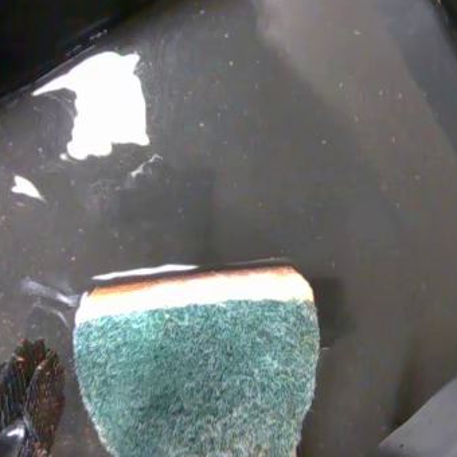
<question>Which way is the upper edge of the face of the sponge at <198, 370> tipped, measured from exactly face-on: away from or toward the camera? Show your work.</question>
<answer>Normal (right, down, forward): (0.06, 0.08, -1.00)
Result: Toward the camera</answer>
